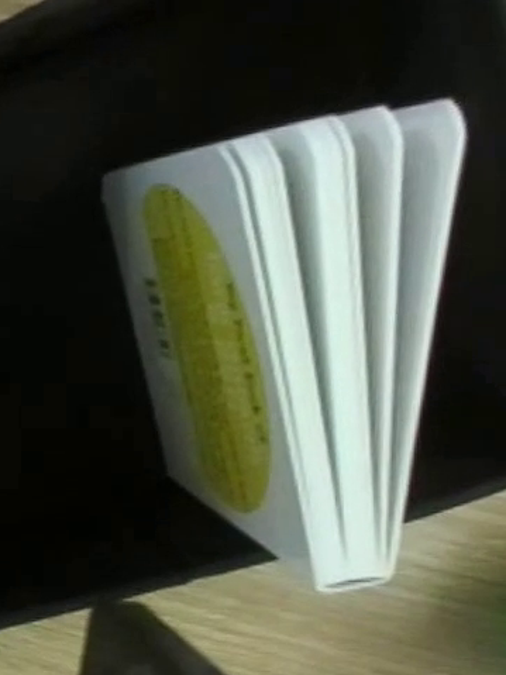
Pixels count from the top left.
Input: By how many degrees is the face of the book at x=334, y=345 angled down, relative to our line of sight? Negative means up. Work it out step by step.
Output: Normal (right, down, forward): (0.32, 0.09, -0.94)
Result: 6
